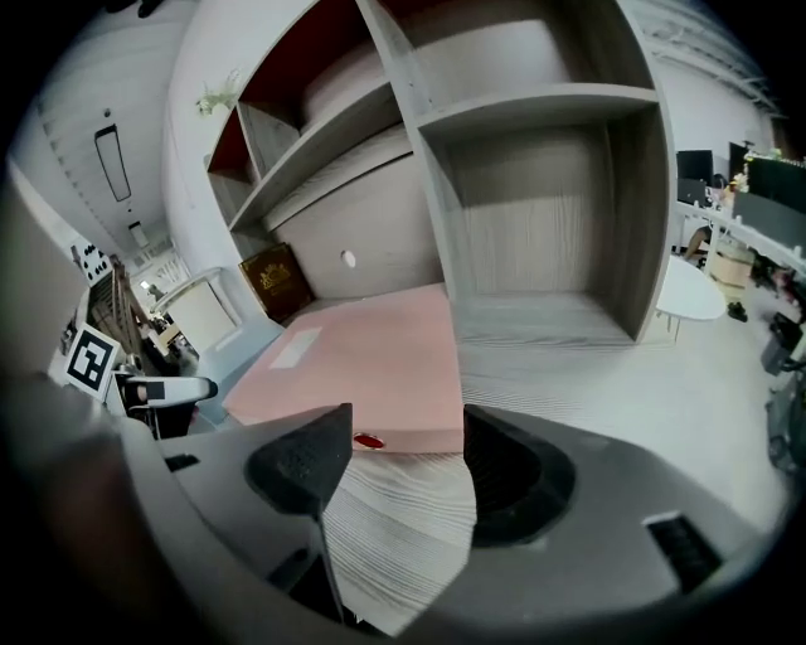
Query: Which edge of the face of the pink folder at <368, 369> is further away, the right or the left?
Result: The left edge
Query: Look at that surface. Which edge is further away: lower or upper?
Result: The upper edge
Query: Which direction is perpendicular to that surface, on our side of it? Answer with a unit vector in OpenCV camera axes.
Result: [-0.28, -0.80, -0.53]
